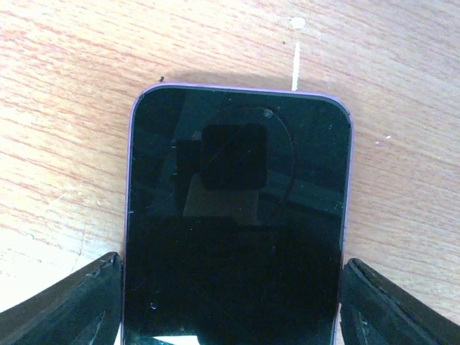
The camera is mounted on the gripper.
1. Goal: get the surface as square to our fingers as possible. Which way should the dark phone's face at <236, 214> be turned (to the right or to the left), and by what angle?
Turn it left by 4 deg
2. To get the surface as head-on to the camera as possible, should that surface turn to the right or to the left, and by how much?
Turn it left by 4 deg
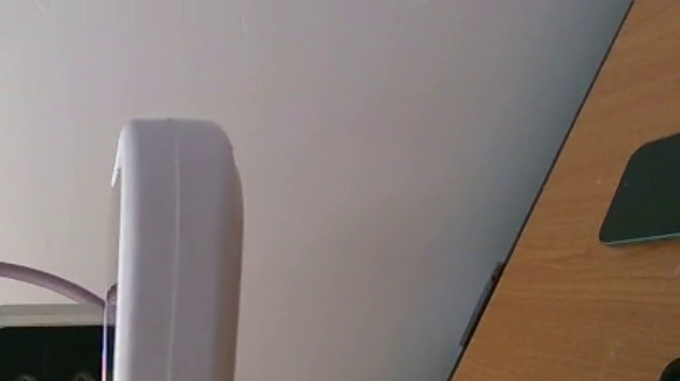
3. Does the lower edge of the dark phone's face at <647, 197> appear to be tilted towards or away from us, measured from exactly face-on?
Towards
